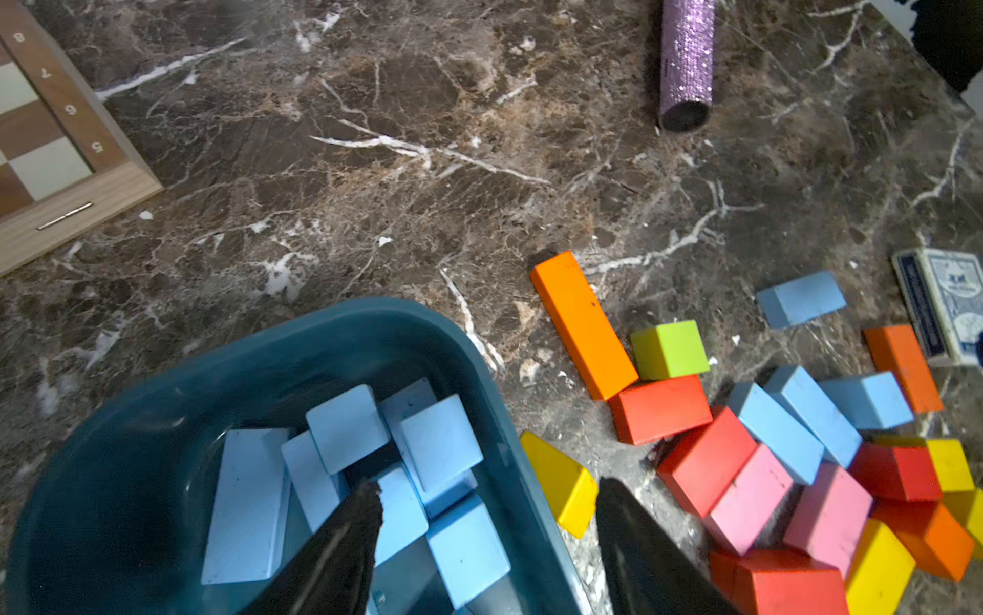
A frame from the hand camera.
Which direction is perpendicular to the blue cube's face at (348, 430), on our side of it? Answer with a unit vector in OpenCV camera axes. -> (0.19, -0.25, -0.95)
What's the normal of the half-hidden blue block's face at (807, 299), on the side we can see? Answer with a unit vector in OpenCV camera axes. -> (0.20, -0.26, -0.94)
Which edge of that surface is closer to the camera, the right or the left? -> Left
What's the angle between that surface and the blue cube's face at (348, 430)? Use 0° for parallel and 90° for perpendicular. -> 1 degree
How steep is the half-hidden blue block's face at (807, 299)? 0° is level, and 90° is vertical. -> 0 degrees
